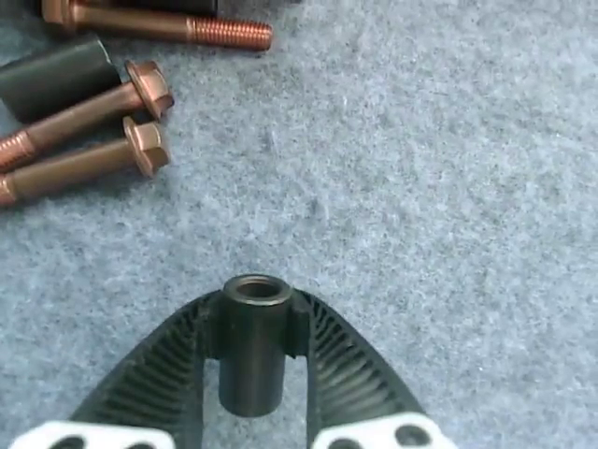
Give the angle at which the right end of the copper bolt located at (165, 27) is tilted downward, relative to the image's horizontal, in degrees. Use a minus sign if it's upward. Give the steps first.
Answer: Ends: right (272, 37); left (43, 16)
Result: 5
